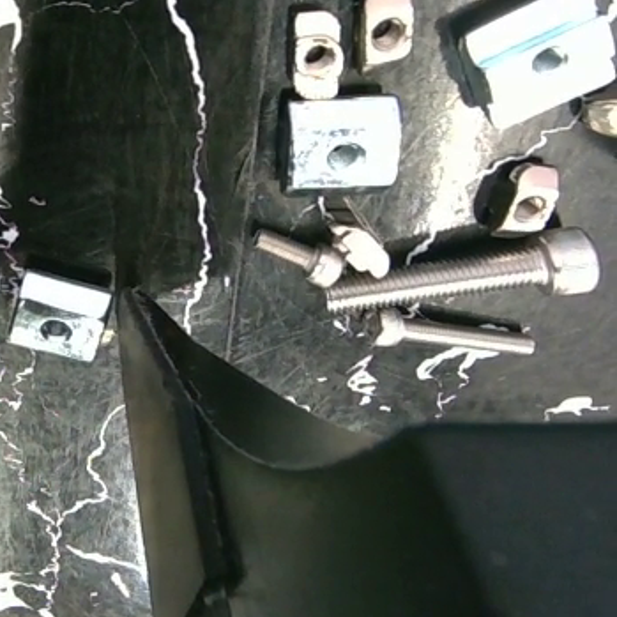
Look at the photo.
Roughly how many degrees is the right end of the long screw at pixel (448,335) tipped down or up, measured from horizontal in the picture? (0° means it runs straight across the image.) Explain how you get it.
Ends: right (535,345); left (371,325)
Result: 7° down
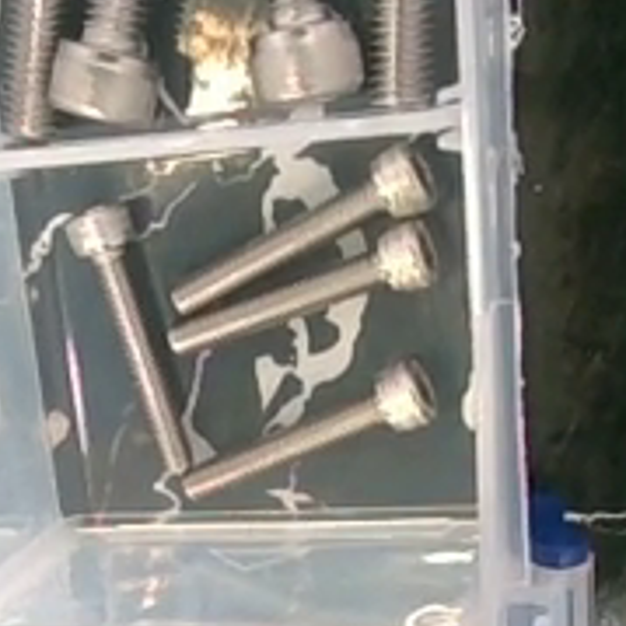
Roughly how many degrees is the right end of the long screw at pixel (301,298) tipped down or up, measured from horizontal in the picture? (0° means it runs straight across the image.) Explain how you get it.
Ends: right (433,250); left (172,346)
Result: 20° up
